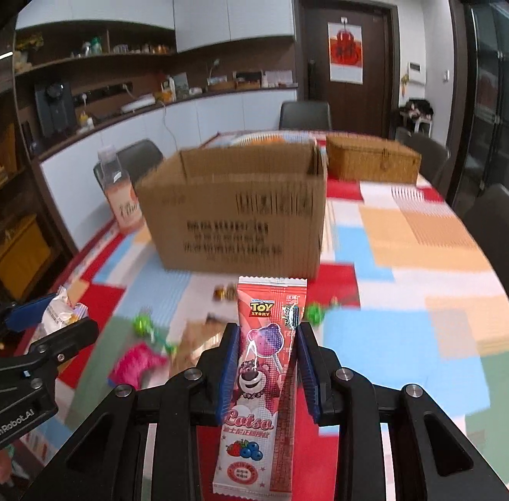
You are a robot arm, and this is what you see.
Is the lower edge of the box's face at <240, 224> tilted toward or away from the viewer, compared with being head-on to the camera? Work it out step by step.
Normal (right, down, forward): (-0.18, 0.66, -0.73)
Result: Away
